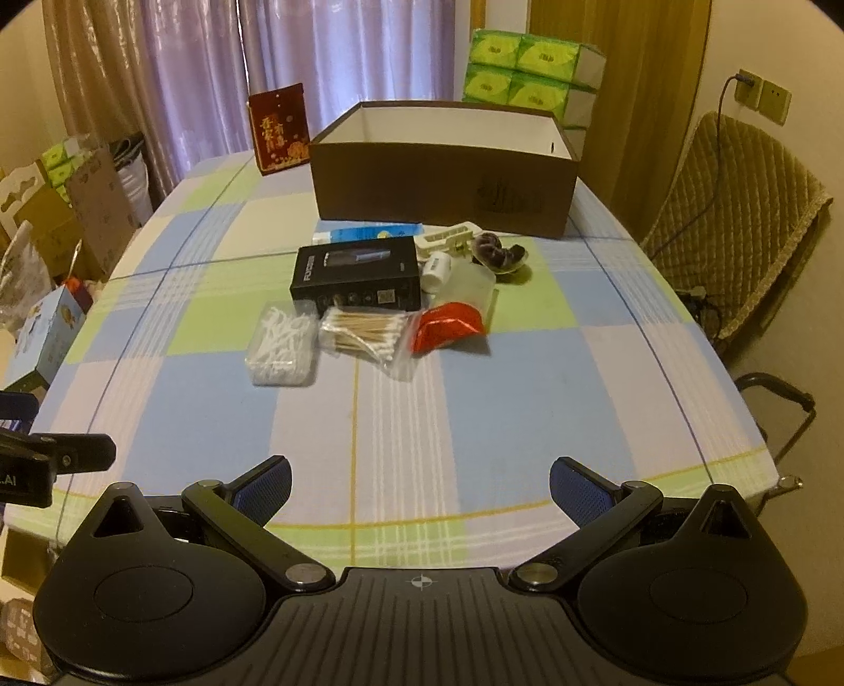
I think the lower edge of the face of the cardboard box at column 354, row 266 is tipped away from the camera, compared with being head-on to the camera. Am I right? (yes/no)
no
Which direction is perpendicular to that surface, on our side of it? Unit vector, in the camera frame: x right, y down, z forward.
x=-0.01, y=-0.69, z=-0.73
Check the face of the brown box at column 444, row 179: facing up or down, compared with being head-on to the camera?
down
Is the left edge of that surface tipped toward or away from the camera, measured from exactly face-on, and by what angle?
away from the camera by 7°
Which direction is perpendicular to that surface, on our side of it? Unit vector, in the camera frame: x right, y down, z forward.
x=-0.16, y=0.75, z=-0.64
